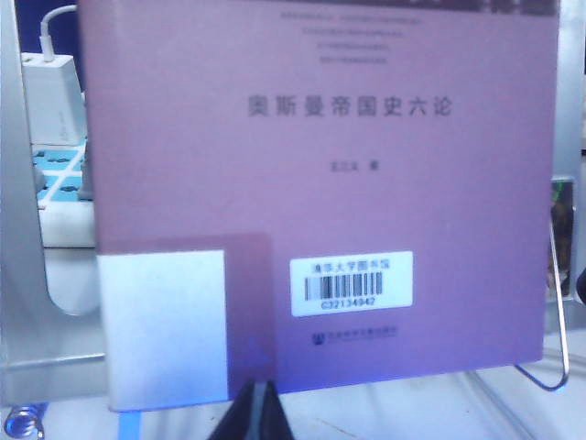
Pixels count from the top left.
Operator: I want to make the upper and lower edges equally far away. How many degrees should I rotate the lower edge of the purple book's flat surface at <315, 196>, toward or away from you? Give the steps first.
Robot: Normal (right, down, forward): [0.18, 0.16, -0.97]
Result: Turn it 6 deg toward me.
